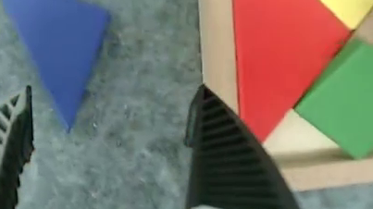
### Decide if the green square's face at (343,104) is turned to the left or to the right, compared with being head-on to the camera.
right

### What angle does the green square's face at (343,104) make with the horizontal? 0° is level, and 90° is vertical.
14 degrees

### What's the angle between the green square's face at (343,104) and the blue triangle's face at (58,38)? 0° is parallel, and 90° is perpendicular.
11 degrees

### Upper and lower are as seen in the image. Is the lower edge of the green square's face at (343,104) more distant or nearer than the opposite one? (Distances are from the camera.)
more distant

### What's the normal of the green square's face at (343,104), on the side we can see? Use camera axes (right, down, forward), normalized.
[0.25, 0.34, -0.91]

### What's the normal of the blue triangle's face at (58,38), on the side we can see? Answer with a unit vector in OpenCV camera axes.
[0.34, 0.17, -0.93]

